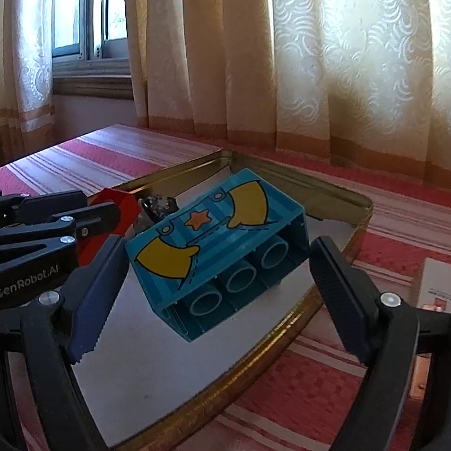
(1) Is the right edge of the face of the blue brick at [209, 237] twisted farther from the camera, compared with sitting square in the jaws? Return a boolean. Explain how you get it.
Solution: Normal (right, down, forward): [-0.25, -0.61, -0.75]
Line between the fingertips: [1.00, 0.00, 0.03]
Result: False
